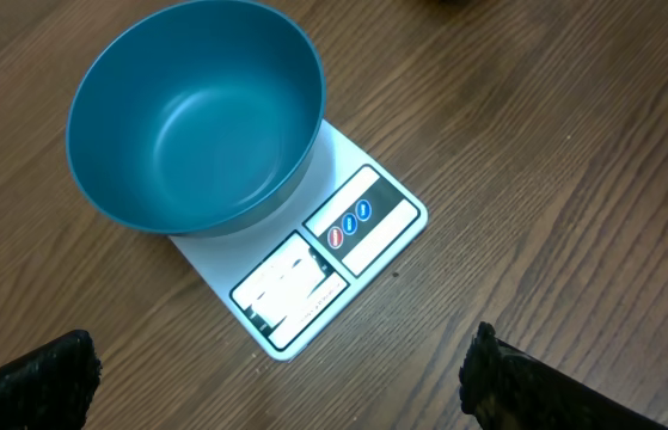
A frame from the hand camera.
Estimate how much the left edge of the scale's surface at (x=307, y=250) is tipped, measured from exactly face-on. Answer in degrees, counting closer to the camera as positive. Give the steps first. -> Normal (right, down, forward): (0.00, -0.27, -0.96)
Result: -4
